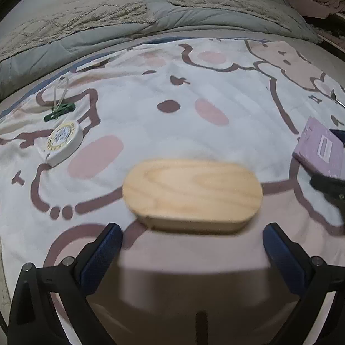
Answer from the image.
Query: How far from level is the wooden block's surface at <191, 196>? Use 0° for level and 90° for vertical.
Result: 1°
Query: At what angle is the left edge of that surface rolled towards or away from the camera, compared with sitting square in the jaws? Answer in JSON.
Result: {"direction": "towards", "degrees": 1}
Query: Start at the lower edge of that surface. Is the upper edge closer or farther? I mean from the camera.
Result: Farther
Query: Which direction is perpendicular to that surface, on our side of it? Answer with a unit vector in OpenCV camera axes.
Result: (-0.06, -0.54, -0.84)
